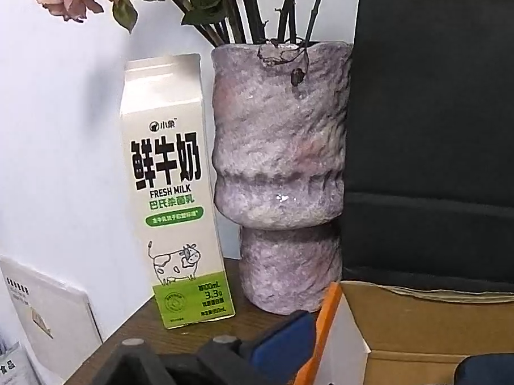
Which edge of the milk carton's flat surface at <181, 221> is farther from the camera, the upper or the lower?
Lower.
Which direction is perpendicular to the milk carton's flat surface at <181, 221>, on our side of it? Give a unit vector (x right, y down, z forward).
x=0.16, y=0.29, z=-0.94
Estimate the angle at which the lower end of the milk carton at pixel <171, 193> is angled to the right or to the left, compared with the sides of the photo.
10° right.
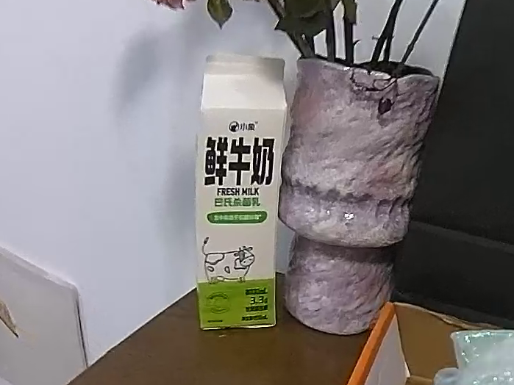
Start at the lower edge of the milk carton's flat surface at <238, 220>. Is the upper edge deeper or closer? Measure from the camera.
Closer.
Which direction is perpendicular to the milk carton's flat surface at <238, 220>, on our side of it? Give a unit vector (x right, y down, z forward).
x=0.09, y=0.29, z=-0.95
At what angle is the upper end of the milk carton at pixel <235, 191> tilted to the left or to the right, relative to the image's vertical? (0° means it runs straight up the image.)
2° right.
